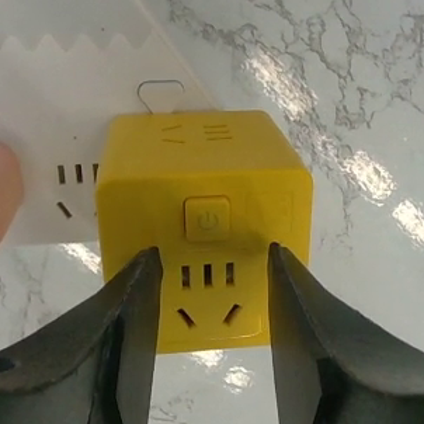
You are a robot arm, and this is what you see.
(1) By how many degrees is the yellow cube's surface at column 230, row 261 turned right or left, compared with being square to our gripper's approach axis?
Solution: 7 degrees right.
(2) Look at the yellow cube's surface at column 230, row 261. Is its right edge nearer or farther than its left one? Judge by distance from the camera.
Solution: Farther.
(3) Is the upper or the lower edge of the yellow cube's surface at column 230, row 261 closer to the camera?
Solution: The upper edge.
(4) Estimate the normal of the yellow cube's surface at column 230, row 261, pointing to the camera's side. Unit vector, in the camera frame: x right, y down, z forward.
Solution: [0.10, 0.43, -0.90]
